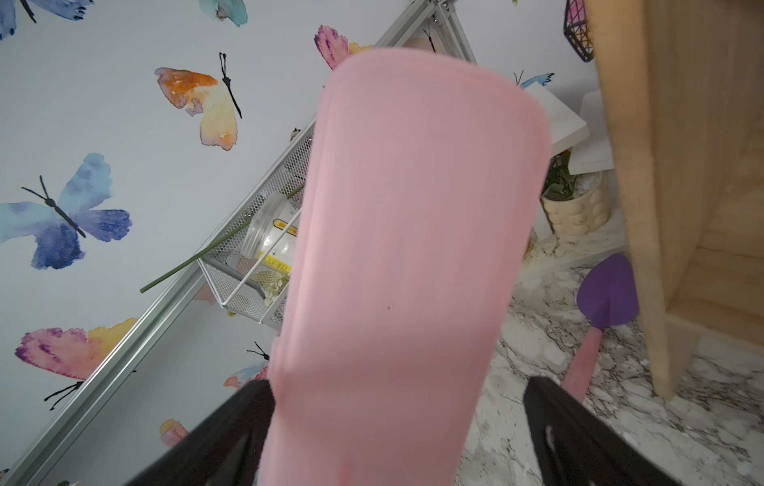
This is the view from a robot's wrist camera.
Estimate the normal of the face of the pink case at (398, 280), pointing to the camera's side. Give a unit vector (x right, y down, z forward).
[0.03, 0.22, -0.97]

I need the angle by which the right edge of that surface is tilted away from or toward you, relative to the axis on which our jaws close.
away by 4 deg

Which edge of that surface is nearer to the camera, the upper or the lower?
upper

